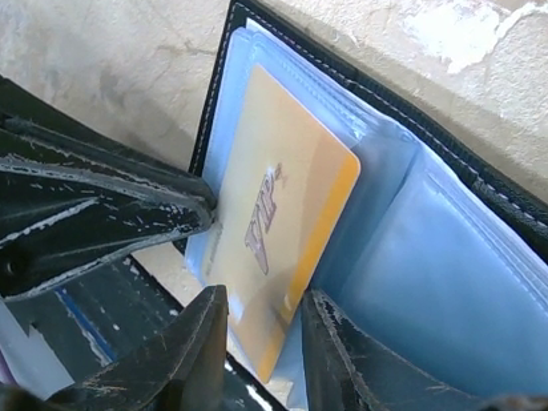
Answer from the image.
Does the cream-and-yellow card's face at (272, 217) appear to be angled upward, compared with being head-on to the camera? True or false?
false
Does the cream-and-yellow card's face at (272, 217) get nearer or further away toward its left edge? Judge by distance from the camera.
further away
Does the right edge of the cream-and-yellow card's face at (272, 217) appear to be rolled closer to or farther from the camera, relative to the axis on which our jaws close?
closer
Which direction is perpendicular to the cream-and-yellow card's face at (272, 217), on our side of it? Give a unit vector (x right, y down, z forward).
(-0.81, 0.09, -0.58)
